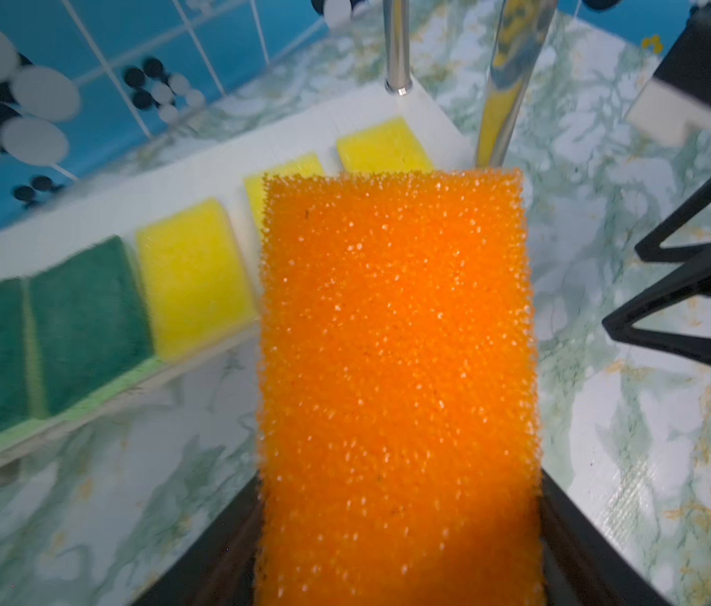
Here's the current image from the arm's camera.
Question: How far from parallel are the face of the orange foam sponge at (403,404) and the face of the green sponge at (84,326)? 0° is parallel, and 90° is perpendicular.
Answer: 21°

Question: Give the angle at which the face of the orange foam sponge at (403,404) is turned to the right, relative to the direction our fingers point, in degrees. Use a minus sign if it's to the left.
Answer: -1

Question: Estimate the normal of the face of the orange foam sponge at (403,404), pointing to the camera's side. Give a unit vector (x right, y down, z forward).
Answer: (-0.13, -0.06, -0.99)

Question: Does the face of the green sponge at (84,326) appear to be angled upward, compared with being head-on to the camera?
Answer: yes

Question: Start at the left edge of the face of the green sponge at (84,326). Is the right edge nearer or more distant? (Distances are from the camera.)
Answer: nearer

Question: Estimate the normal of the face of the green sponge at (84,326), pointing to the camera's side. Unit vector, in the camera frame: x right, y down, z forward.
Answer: (-0.17, -0.40, -0.90)

